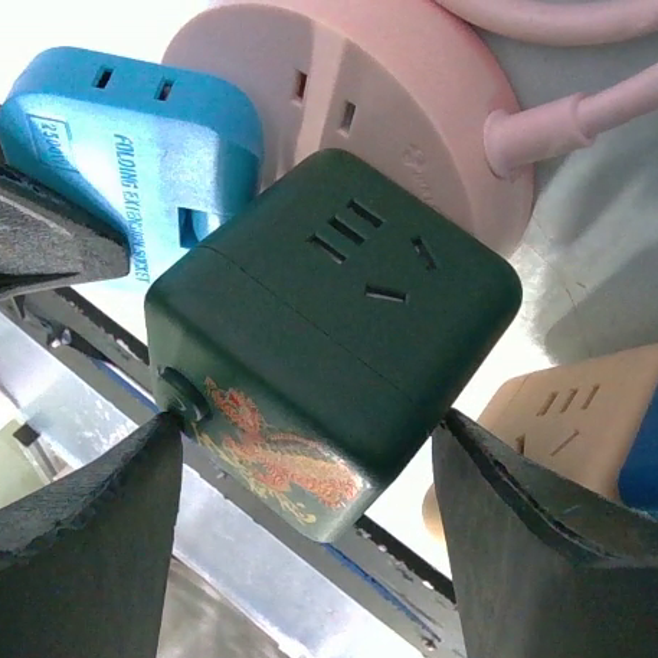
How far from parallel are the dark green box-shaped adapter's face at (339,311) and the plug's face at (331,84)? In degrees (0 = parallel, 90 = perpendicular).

76°

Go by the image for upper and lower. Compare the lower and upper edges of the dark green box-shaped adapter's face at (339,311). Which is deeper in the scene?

upper

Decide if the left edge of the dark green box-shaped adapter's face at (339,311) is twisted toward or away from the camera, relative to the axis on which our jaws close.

toward

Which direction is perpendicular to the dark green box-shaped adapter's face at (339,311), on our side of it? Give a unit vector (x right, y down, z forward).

[0.17, -0.46, -0.87]

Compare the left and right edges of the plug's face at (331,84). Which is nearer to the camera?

right

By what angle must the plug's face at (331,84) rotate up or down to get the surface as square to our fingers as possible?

turn it down by 12°

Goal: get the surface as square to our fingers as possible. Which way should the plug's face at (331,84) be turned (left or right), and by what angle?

turn it right by 37°

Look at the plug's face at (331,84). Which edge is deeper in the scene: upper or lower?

lower

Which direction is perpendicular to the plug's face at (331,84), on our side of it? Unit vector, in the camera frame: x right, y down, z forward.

[-0.58, 0.48, -0.65]

